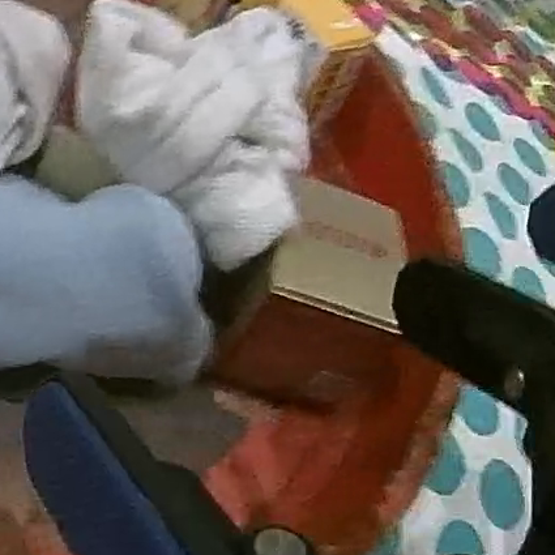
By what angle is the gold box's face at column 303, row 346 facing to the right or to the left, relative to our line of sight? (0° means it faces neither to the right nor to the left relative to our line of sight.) 2° to the right.
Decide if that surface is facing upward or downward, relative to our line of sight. Downward.
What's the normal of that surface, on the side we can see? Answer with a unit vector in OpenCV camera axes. (0.02, 0.76, -0.64)
